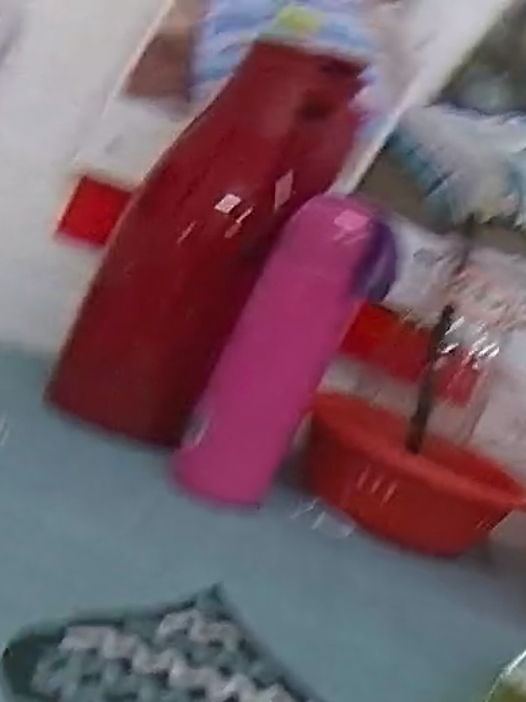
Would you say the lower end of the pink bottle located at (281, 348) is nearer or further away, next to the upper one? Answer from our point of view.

further away

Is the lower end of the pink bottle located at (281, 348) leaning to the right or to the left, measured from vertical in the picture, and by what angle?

27° left

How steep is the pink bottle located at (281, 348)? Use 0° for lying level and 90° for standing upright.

89°

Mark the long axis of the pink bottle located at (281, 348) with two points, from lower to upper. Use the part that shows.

(209, 502) and (361, 199)

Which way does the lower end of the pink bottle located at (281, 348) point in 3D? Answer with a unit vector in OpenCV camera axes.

[-0.40, 0.90, 0.16]

